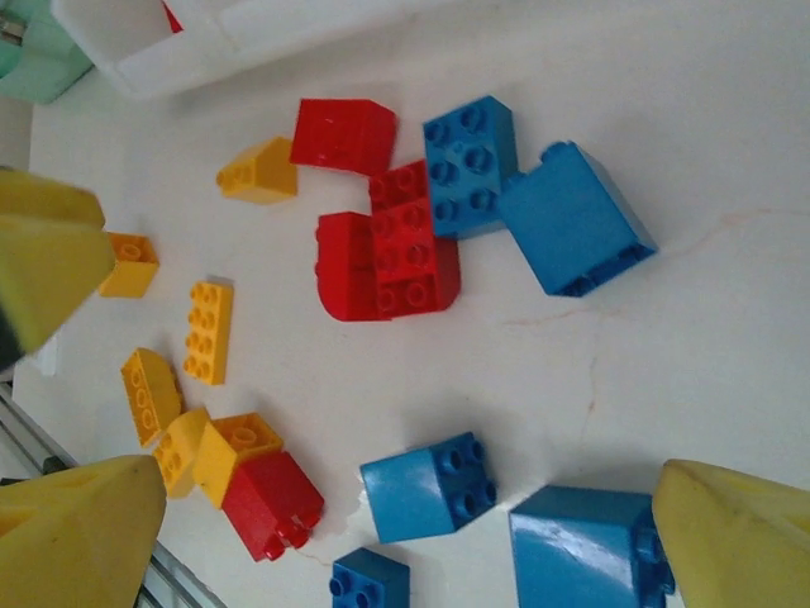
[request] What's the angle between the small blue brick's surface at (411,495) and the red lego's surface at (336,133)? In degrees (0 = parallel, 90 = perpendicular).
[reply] 5 degrees
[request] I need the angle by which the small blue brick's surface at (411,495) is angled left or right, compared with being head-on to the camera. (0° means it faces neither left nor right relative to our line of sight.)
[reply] 38 degrees left
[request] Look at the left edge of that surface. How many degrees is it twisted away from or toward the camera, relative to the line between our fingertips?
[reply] 37 degrees away from the camera
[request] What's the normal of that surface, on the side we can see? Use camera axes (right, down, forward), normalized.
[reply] (-0.60, 0.00, -0.80)
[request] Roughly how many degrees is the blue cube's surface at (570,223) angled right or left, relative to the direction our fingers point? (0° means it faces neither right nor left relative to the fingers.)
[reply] 40 degrees left
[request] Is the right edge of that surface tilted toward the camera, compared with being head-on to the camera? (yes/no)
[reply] Yes
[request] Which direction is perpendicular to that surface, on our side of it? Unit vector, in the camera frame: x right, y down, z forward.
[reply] (-0.61, -0.01, -0.80)
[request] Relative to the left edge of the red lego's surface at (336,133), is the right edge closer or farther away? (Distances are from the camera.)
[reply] Closer
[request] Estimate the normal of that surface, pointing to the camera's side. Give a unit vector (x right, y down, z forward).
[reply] (-0.64, 0.08, -0.77)
